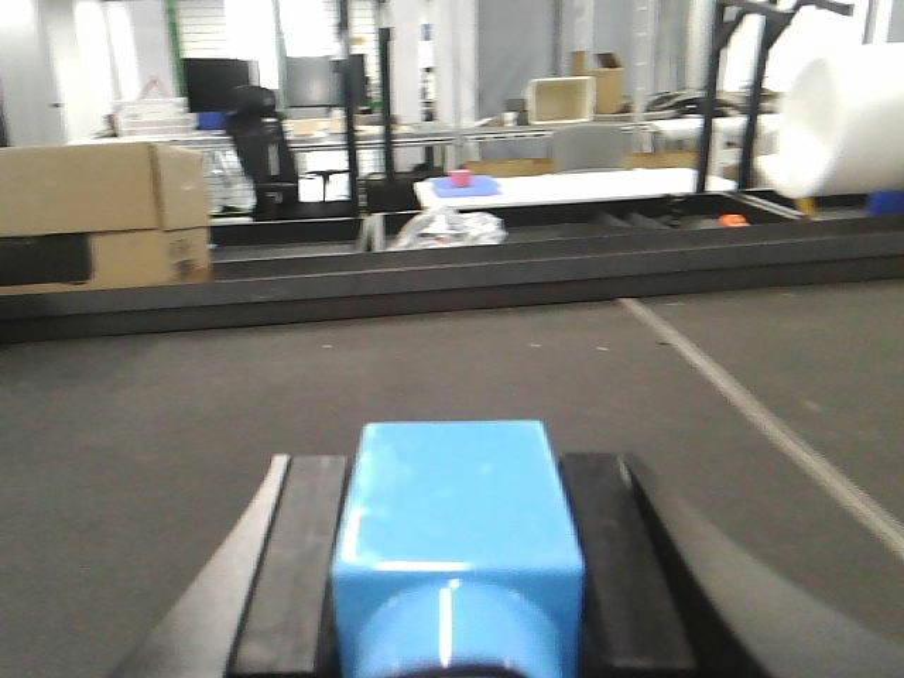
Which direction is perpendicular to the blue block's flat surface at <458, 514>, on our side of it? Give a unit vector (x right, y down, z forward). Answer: x=0.03, y=-0.91, z=-0.41
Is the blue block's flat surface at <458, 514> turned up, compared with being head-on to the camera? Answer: yes
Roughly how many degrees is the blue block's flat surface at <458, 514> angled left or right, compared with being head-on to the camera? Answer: 4 deg right
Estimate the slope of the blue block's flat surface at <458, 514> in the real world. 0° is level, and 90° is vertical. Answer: 4 deg
